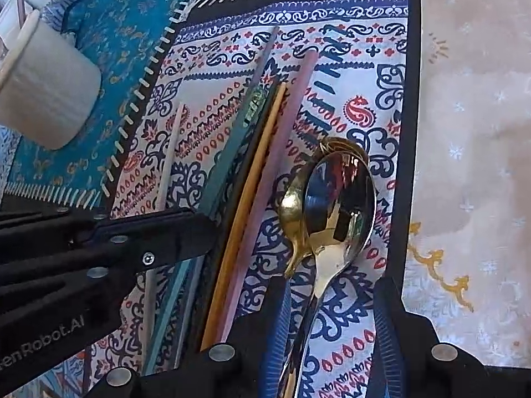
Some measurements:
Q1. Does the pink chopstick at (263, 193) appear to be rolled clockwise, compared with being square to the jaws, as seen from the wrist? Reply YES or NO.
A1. YES

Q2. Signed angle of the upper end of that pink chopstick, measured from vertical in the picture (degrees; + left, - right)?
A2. -17

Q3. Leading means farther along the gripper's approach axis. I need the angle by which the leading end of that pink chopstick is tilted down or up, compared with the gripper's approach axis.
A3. 62° up

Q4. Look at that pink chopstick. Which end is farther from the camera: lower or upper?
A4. Upper

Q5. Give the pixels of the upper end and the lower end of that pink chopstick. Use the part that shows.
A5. (313, 47) and (221, 340)

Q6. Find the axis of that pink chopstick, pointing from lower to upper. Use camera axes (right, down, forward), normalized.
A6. x=0.29, y=-0.94, z=0.19

